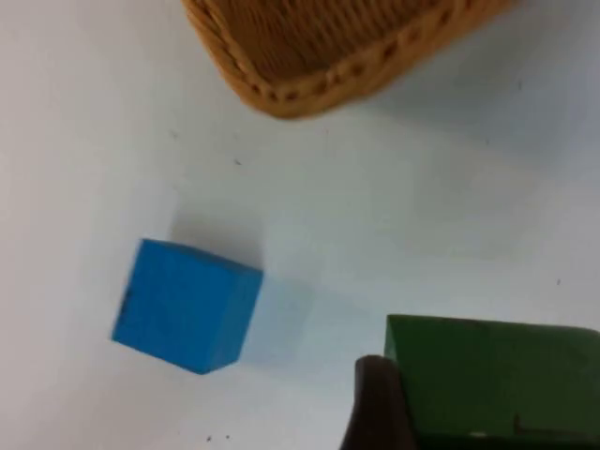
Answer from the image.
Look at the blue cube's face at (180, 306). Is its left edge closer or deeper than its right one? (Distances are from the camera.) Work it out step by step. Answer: Normal (right, down, forward): [-0.22, -0.07, -0.97]
Result: Deeper
